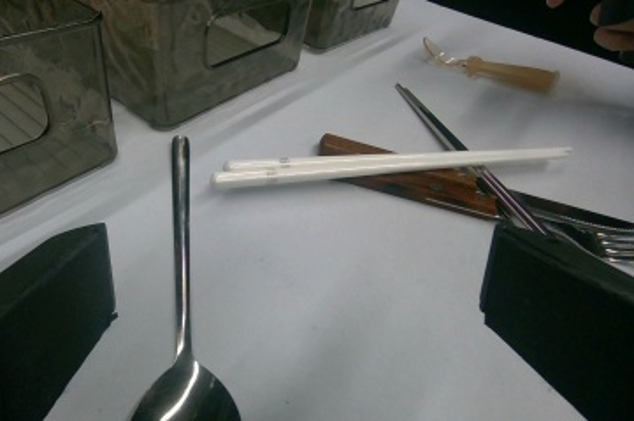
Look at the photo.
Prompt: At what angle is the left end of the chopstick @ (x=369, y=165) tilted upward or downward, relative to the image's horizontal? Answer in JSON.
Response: {"direction": "down", "degrees": 4}

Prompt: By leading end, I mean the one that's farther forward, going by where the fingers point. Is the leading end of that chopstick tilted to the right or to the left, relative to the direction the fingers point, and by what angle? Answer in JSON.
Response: {"direction": "right", "degrees": 75}

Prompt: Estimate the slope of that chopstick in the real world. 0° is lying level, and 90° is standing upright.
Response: 1°.

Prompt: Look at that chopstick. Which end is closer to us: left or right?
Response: Left.

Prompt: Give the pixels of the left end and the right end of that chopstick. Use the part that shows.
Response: (x=211, y=176) and (x=569, y=152)

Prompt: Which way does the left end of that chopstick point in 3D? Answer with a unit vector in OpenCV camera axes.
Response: (-0.92, 0.09, -0.39)

